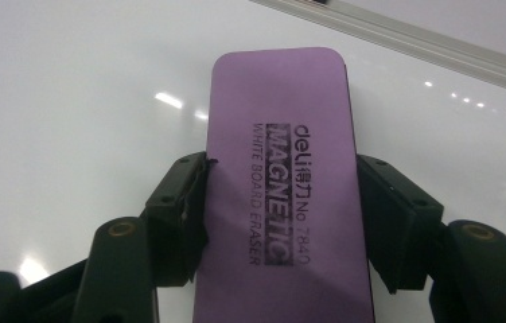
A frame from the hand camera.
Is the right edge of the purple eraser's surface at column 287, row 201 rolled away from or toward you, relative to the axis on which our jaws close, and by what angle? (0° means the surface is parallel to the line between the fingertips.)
7° toward me.
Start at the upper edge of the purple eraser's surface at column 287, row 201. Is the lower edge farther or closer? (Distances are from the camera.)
Closer.
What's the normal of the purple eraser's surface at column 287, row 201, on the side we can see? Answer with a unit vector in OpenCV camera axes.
[-0.10, -0.30, -0.95]
